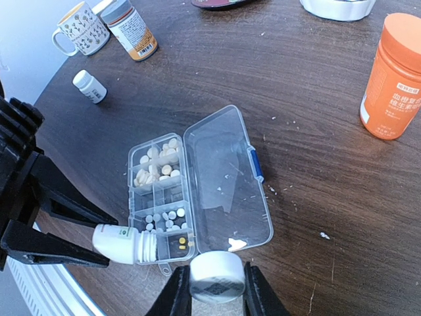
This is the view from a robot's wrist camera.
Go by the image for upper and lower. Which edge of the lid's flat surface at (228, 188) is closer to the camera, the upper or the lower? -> the lower edge
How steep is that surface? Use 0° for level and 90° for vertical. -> 0°
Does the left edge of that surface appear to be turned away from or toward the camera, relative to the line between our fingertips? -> away from the camera
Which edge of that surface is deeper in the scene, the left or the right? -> the left edge
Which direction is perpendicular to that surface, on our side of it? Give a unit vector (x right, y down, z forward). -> x=-0.32, y=-0.41, z=-0.85
